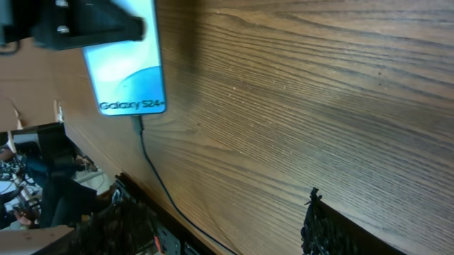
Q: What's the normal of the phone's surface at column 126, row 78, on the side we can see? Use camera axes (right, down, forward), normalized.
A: x=0.08, y=0.51, z=-0.86
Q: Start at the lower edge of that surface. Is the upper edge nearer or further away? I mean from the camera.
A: Nearer
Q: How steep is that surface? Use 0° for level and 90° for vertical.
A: 45 deg
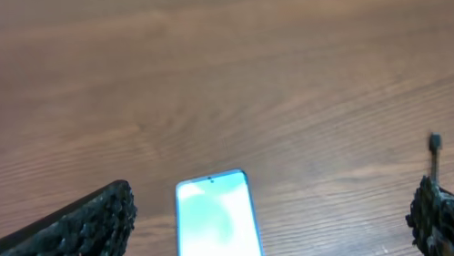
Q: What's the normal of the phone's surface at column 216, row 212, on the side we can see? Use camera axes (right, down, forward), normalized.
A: x=-0.17, y=-0.47, z=-0.87
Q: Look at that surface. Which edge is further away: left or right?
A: The left edge
